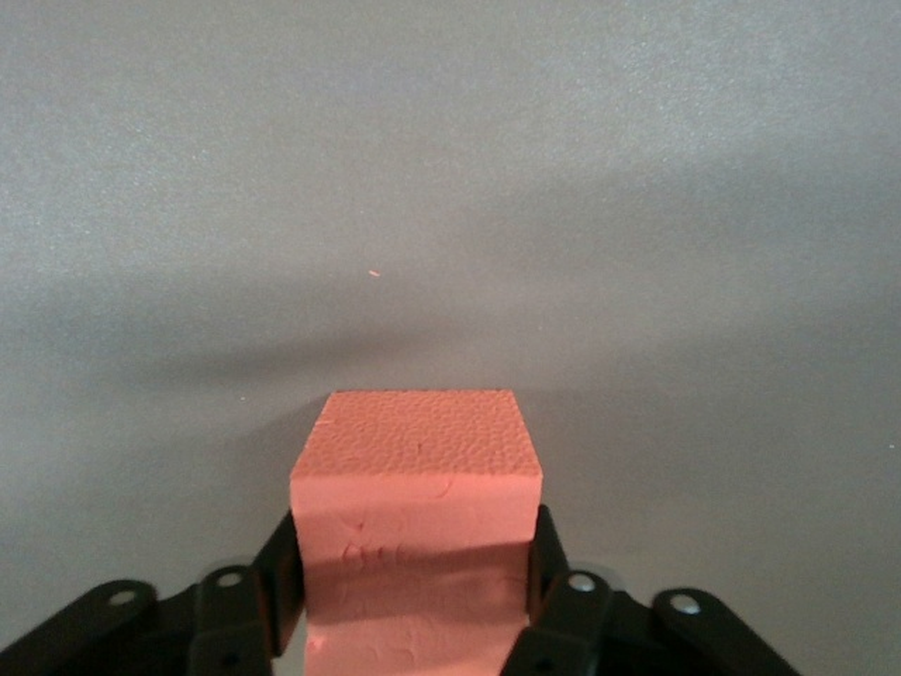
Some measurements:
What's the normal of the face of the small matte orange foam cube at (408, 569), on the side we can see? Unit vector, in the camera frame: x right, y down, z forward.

[0.07, 0.25, -0.97]

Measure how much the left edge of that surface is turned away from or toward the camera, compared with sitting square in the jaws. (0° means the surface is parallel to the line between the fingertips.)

4° toward

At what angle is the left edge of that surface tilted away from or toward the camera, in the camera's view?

0°

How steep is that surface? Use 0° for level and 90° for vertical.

2°

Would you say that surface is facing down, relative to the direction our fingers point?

yes

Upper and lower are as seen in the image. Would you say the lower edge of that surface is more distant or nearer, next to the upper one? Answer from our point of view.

more distant

